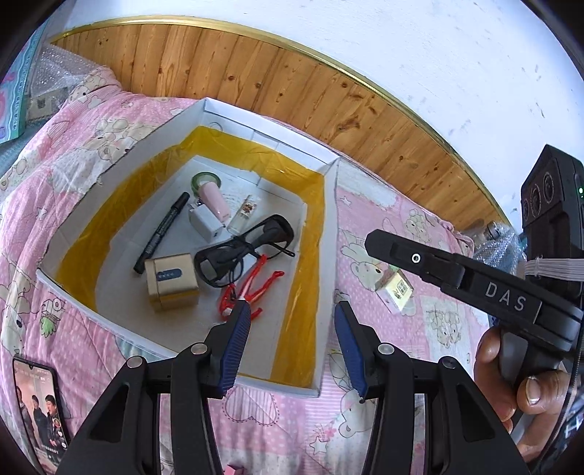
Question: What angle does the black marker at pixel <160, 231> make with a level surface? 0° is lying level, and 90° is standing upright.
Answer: 1°.

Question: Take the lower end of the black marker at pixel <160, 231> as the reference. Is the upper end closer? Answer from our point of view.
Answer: No.

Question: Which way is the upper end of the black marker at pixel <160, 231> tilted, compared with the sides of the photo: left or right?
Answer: Right.

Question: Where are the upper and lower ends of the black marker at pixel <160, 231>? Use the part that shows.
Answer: <188, 192> and <136, 272>

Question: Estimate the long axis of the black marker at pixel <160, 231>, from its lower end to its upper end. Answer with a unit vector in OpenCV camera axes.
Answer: [0.19, -0.74, 0.64]

